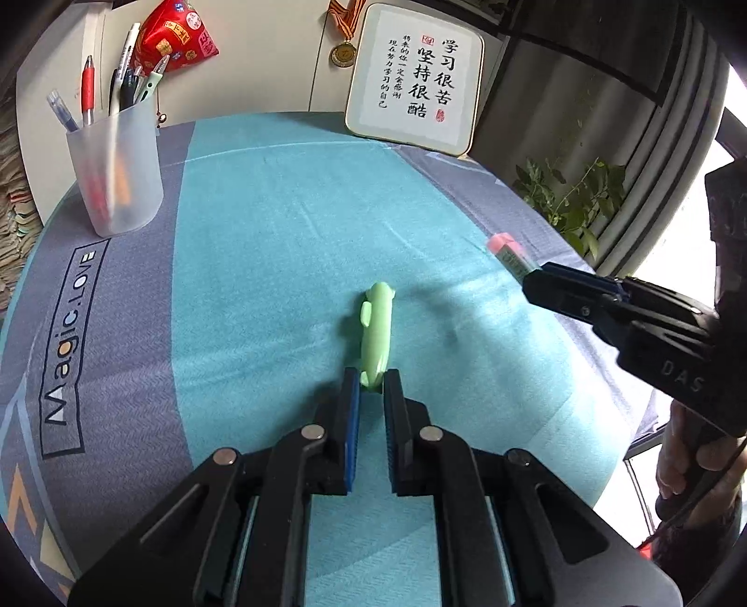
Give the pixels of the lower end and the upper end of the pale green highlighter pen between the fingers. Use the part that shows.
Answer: (372,390) and (379,281)
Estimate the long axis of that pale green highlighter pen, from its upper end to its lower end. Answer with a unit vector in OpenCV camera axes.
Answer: x=-0.06, y=0.80, z=-0.60
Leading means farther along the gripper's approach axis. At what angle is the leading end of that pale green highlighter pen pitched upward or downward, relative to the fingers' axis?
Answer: up by 38°
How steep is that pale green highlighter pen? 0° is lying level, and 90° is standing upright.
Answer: 4°
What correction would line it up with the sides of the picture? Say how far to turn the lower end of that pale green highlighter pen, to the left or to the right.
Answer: turn it right by 4°
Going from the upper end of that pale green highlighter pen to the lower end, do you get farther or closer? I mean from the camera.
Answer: closer
